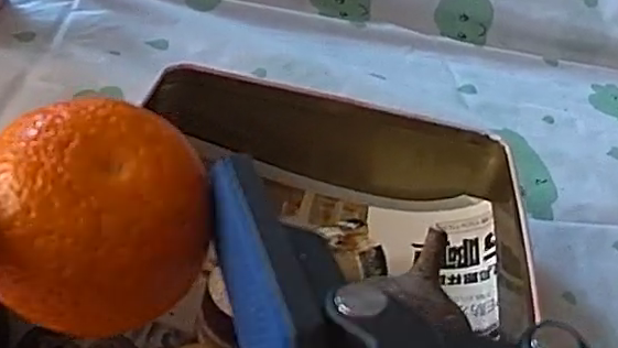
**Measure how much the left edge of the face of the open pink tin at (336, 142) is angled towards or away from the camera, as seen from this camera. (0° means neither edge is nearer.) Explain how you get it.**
Normal (right, down, forward): [-0.15, 0.61, -0.78]
Result: 8 degrees away

